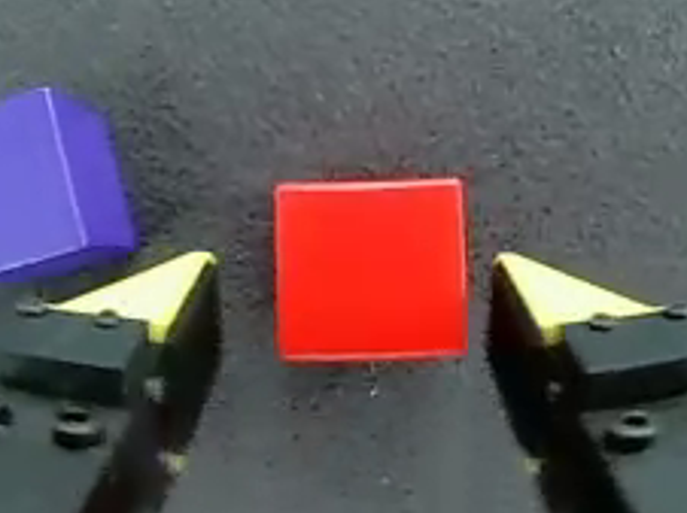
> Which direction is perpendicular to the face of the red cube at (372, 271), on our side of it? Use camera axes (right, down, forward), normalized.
[-0.02, 0.05, -1.00]
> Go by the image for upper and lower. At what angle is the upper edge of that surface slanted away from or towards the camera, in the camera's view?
4 degrees towards
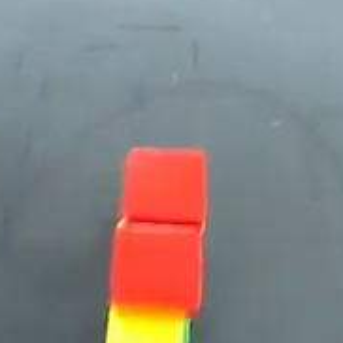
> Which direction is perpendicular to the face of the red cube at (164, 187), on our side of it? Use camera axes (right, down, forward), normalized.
[0.04, -0.48, -0.87]
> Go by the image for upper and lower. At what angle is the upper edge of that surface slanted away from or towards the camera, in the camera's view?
27 degrees away
